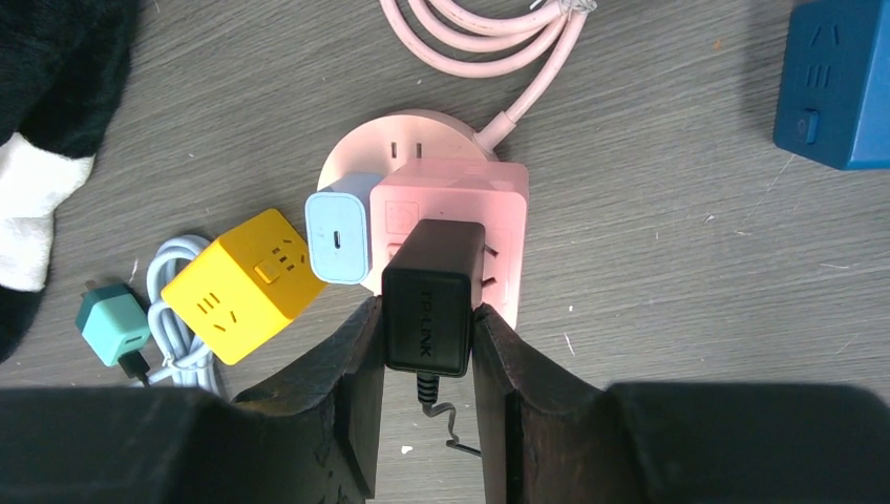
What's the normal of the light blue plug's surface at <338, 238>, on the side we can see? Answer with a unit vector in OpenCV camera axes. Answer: [-0.20, 0.36, -0.91]
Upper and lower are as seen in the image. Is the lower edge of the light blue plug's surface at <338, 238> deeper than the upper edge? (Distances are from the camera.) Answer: Yes.
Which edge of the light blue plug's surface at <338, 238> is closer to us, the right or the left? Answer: Right.
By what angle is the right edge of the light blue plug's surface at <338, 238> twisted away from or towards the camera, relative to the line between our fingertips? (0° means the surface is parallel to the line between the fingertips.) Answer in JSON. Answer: {"direction": "towards", "degrees": 12}
